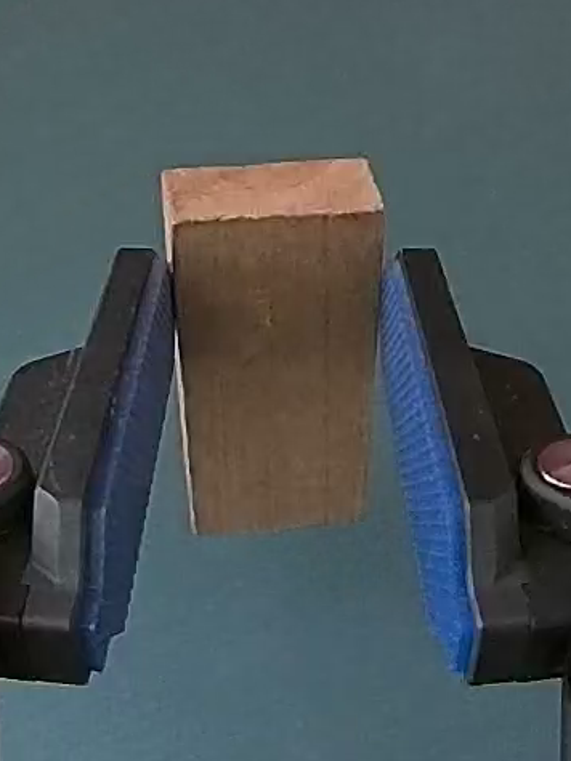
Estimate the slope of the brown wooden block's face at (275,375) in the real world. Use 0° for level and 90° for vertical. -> 63 degrees
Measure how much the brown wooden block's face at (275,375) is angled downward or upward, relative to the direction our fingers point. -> downward by 2 degrees
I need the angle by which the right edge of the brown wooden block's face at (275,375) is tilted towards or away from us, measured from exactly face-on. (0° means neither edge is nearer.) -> away from us by 9 degrees
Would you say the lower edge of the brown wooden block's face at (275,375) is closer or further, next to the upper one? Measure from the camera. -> further
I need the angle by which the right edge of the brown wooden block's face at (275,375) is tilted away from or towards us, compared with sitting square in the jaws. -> away from us by 7 degrees
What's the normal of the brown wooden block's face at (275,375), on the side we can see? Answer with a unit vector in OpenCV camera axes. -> x=0.13, y=0.61, z=-0.79
